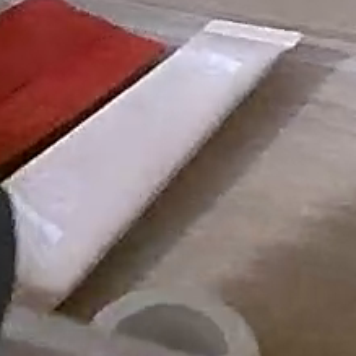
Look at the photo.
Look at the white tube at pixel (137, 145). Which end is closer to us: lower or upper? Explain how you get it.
Ends: upper (267, 8); lower (6, 281)
Axis, lower to upper (right, down, forward): x=0.57, y=-0.64, z=0.52
Result: the lower end

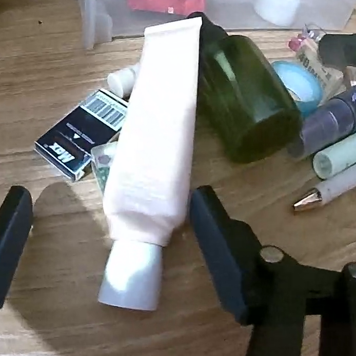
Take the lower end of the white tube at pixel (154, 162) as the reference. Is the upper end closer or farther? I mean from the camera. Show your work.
Ends: upper (175, 14); lower (126, 308)
Axis, lower to upper (right, down, forward): x=0.11, y=-0.90, z=0.42
Result: farther

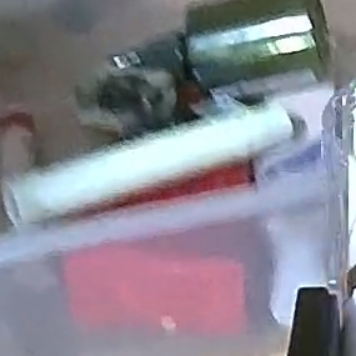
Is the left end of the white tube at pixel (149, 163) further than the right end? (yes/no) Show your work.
Ends: left (6, 209); right (294, 117)
Axis, right to left (right, down, forward): x=-0.85, y=0.29, z=-0.44
Result: no

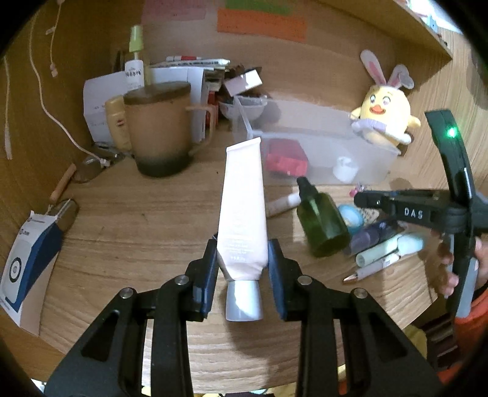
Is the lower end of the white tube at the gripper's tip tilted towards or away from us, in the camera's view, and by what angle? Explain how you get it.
Ends: lower (241, 321); upper (243, 137)
Axis, upper to lower (right, down, forward): x=0.00, y=0.79, z=-0.62
Result: 37 degrees towards us

